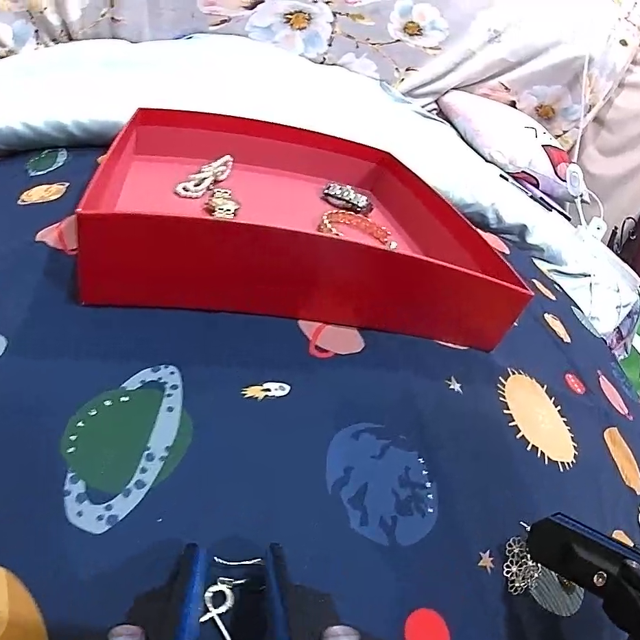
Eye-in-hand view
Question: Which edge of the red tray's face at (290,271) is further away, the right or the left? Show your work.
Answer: Normal (right, down, forward): x=0.21, y=0.67, z=-0.71
Result: the right edge

